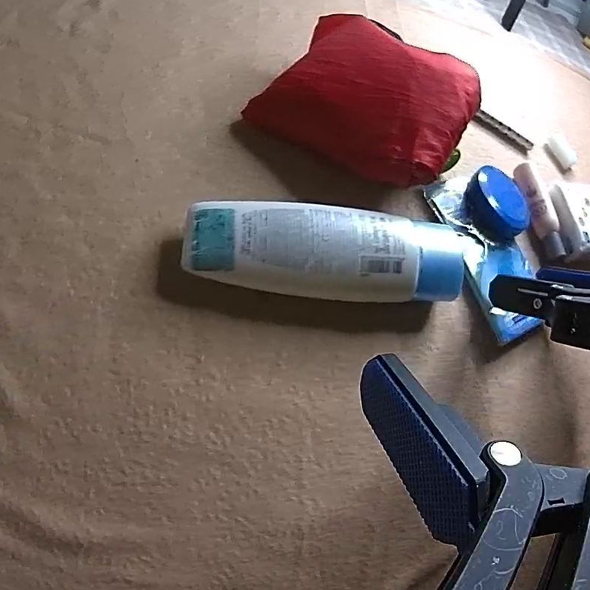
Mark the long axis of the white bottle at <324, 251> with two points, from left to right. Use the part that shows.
<184, 233> and <463, 269>
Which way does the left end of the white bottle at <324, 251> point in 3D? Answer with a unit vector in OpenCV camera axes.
[-0.98, -0.13, -0.18]
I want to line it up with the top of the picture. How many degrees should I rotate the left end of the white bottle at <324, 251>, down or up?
Turn it 7 degrees down
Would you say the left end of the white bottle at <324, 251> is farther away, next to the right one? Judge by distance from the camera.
Nope
